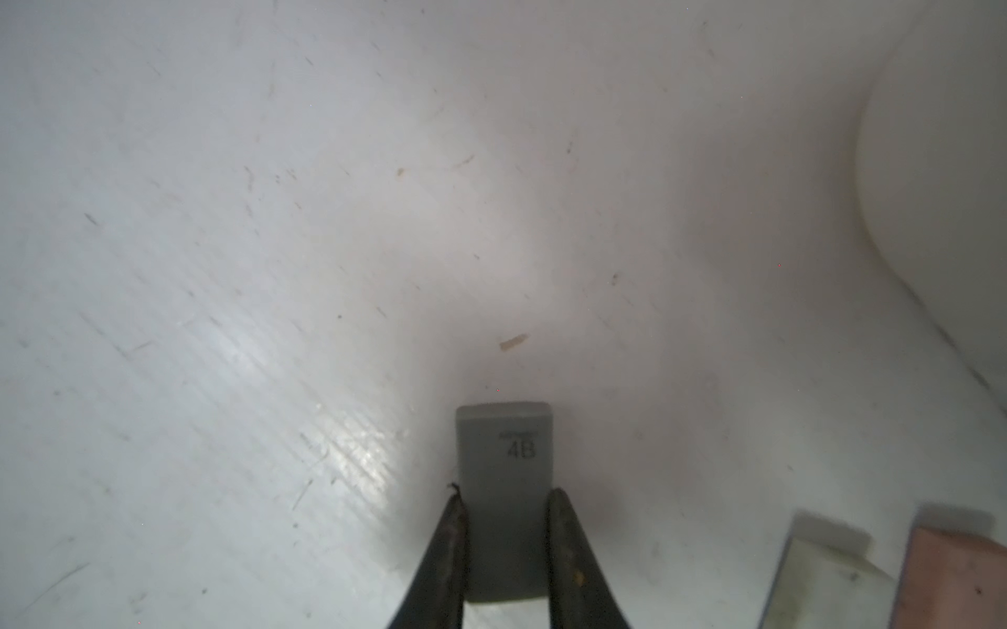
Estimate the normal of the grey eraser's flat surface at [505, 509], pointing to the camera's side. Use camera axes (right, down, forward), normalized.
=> [0.06, 0.02, -1.00]
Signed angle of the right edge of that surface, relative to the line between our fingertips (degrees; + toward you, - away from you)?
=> -3
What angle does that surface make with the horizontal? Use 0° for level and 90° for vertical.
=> 4 degrees
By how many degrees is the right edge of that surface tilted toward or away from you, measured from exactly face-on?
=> Away by 4 degrees
